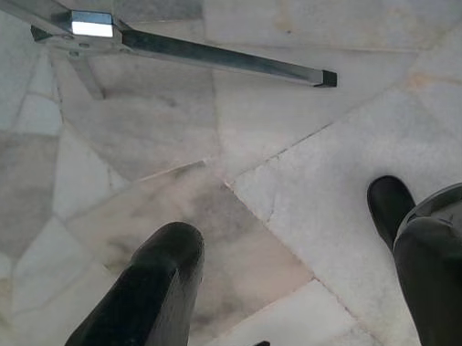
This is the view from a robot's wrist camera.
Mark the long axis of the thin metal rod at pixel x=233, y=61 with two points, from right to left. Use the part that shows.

x=337, y=81 and x=121, y=39

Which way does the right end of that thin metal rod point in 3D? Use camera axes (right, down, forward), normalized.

[0.77, -0.06, 0.63]

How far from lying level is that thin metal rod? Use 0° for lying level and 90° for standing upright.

55 degrees.

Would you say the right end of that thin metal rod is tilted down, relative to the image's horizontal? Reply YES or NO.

YES

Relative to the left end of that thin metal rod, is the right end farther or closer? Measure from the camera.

Farther.

